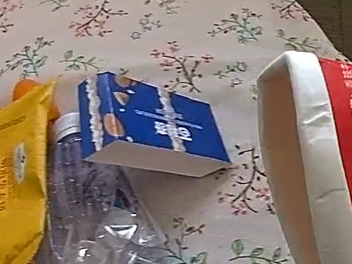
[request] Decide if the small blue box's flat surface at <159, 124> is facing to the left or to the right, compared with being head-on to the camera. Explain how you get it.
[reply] Normal (right, down, forward): (0.50, -0.65, -0.57)
Result: Right
